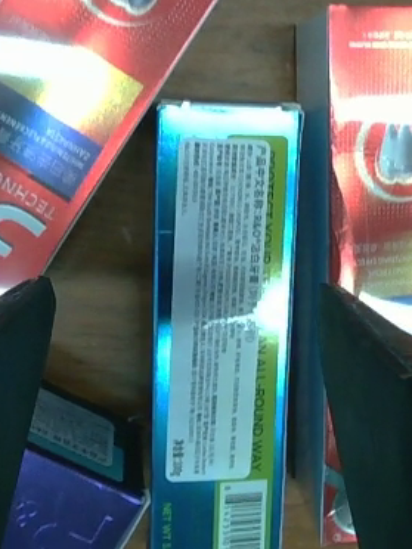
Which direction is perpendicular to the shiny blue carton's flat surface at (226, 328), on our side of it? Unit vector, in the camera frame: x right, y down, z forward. x=0.12, y=0.26, z=-0.96
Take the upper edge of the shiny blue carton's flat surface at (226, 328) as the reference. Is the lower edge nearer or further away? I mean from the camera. further away
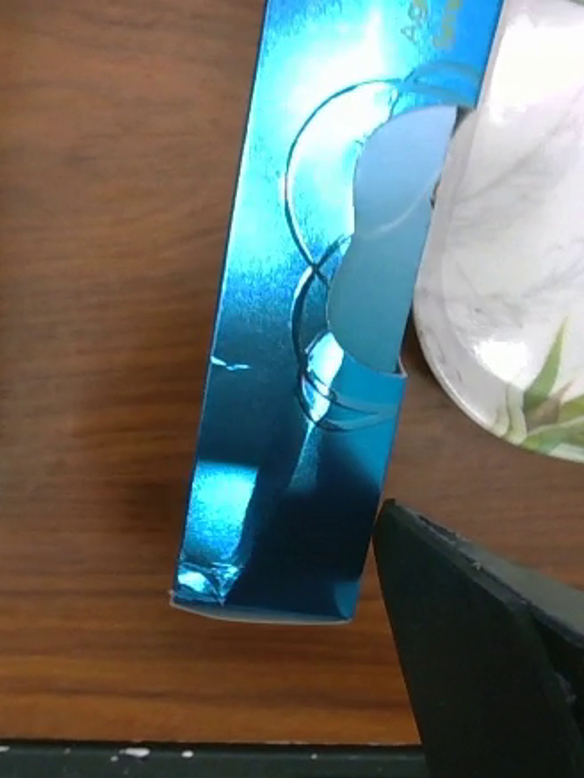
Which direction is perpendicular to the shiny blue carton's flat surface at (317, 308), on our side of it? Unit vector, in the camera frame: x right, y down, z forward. x=0.09, y=0.20, z=-0.98
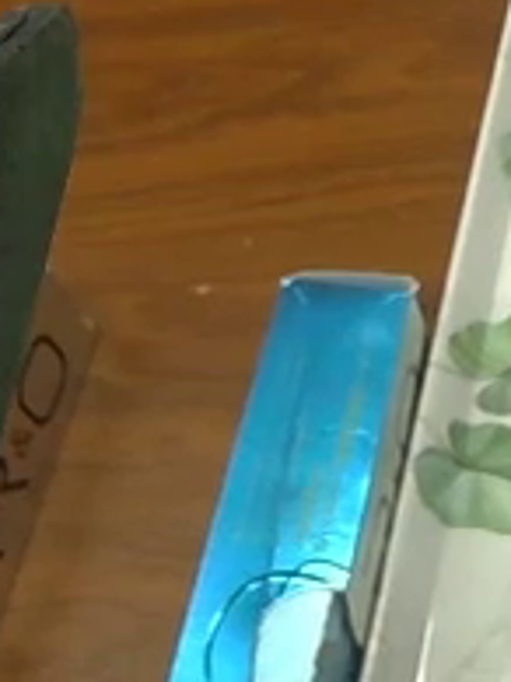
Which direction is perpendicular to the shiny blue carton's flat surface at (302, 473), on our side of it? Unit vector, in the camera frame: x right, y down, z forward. x=-0.22, y=-0.44, z=-0.87
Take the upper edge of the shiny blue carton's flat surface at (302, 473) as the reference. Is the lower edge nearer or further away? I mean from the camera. nearer
